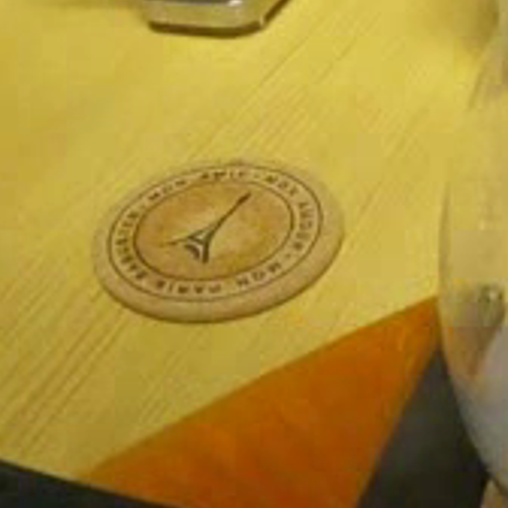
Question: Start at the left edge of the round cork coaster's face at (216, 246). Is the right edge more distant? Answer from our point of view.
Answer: no

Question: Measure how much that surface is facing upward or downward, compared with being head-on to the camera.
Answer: 48° up

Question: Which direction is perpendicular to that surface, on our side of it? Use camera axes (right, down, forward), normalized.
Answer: (-0.26, -0.71, -0.66)

